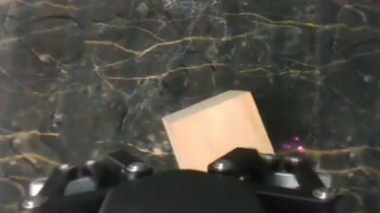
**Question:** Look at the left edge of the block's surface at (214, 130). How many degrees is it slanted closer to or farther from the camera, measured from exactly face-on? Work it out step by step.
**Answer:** Normal (right, down, forward): x=0.06, y=0.03, z=-1.00
Result: 7° closer to the camera

